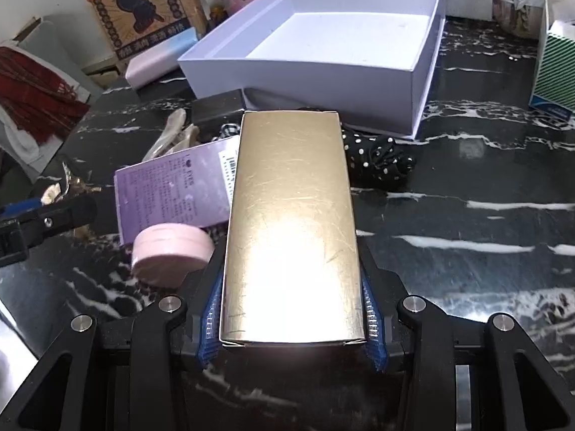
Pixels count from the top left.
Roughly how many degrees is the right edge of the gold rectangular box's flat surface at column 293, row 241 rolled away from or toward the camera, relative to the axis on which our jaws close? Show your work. Normal (right, down, forward): [0.05, -0.51, -0.86]
Line between the fingertips: [1.00, 0.00, -0.01]
Result: Away by 4°.
